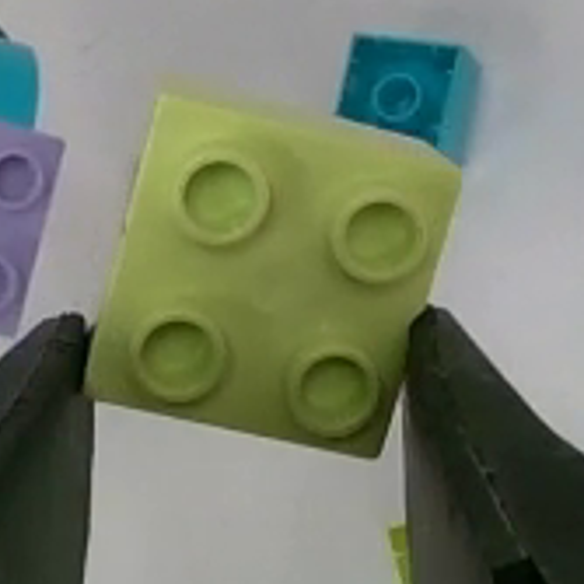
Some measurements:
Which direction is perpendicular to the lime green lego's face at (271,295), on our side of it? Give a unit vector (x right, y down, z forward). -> (0.10, 0.22, -0.97)
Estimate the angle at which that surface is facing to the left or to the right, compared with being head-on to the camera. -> 5 degrees right
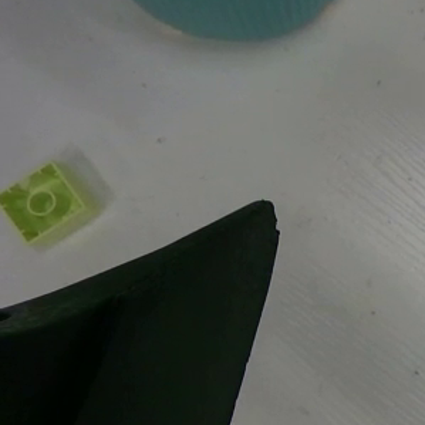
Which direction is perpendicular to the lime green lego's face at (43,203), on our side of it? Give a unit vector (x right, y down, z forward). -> (-0.23, -0.12, -0.97)
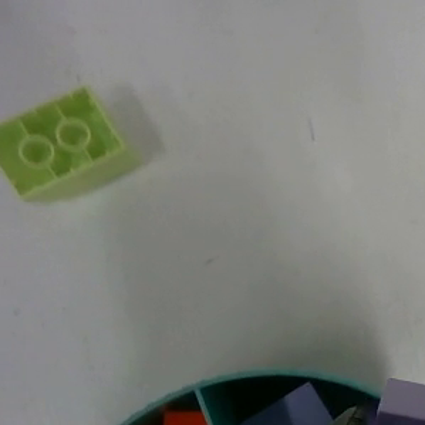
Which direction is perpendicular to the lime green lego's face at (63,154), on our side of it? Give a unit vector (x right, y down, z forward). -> (-0.12, -0.20, -0.97)
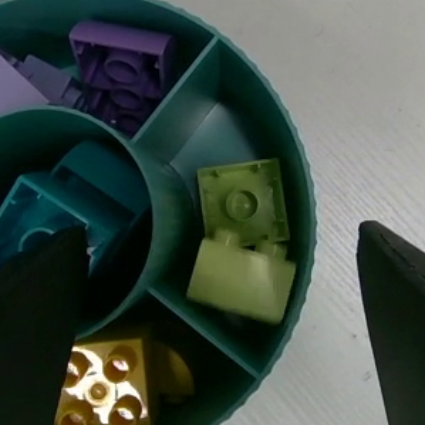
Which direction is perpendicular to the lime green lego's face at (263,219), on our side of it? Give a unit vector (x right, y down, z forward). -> (-0.14, -0.03, -0.99)
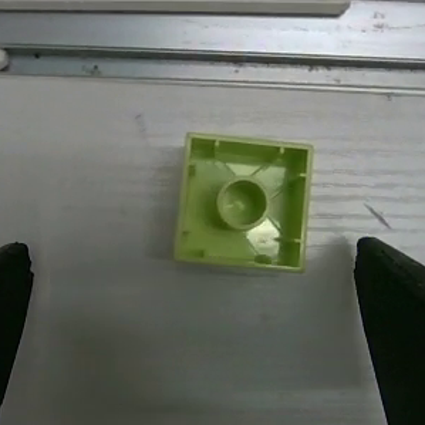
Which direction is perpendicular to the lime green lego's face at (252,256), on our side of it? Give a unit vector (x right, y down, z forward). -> (0.03, -0.02, -1.00)
